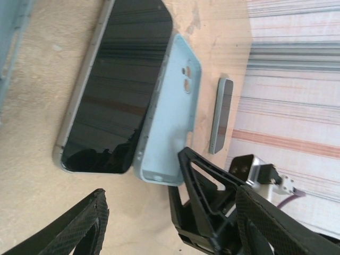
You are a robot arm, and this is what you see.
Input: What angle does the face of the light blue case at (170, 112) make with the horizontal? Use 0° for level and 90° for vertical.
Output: 6°
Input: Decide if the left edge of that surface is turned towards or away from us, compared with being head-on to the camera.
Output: Towards
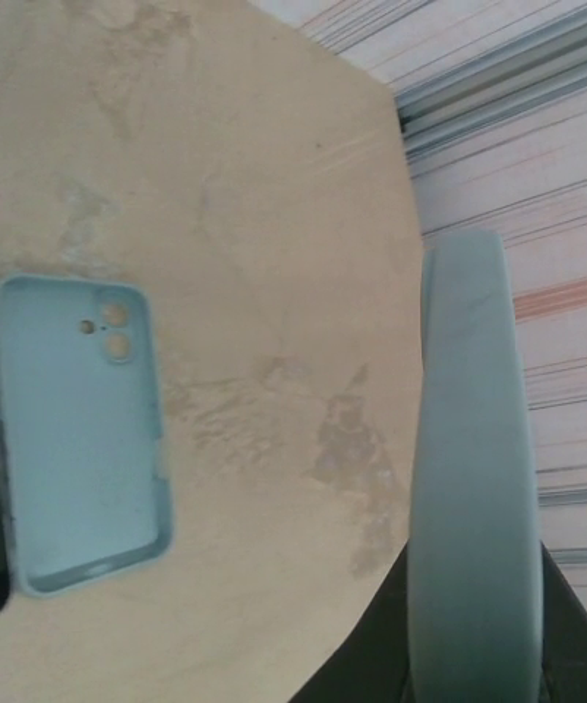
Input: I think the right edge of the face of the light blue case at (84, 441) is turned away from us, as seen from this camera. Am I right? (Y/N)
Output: Y
